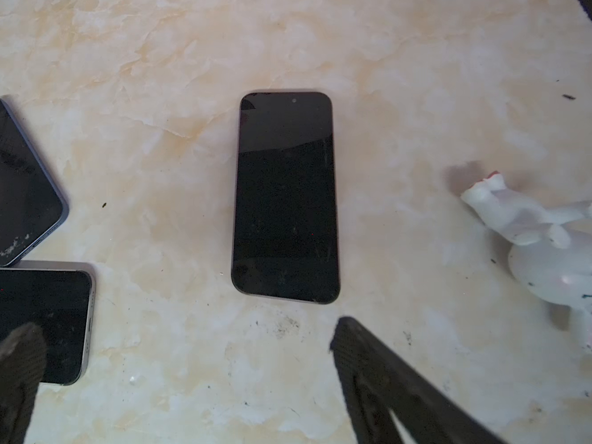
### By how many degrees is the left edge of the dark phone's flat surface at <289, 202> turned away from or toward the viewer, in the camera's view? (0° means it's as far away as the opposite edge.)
7 deg toward

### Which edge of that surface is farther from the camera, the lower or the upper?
upper

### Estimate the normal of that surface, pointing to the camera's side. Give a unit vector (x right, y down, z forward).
x=0.14, y=-0.16, z=-0.98

